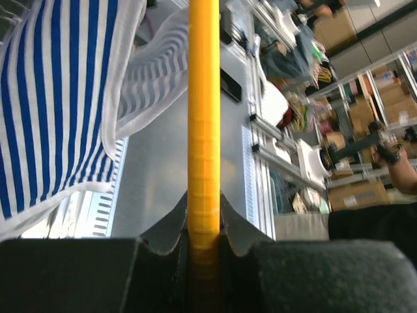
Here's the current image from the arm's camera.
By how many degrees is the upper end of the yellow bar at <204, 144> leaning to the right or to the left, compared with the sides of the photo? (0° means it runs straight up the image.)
0 deg.
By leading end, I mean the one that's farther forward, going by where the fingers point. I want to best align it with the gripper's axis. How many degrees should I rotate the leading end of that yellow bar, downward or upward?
Turn it 39 deg down.
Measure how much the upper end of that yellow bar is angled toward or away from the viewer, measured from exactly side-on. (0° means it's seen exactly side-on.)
6 deg away.
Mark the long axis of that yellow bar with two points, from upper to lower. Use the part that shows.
<204, 0> and <204, 281>
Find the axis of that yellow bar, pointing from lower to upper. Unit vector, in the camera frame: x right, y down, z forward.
[0.00, -1.00, 0.03]
